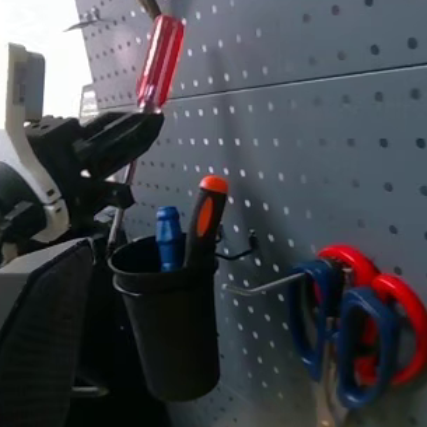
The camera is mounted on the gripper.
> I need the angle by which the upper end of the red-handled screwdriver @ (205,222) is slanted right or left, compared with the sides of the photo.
Right by 15°.
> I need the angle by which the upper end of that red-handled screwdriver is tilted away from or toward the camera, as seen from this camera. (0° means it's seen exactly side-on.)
Away by 4°.
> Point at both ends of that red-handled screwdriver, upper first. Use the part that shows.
(217,176) and (193,268)
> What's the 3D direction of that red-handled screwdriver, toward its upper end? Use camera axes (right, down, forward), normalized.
[0.25, -0.96, 0.09]
